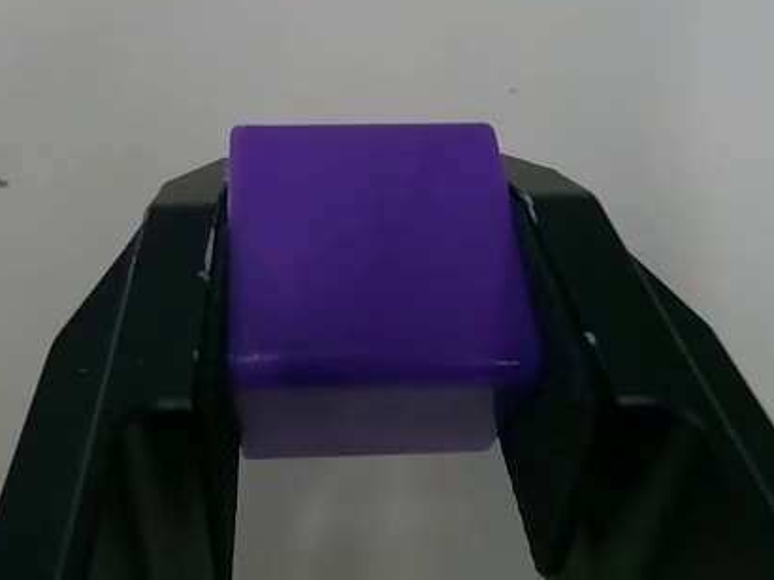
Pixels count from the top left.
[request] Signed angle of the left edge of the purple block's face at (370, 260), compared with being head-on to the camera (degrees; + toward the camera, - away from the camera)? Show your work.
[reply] Normal (right, down, forward): x=0.12, y=-0.43, z=-0.89
Result: 7
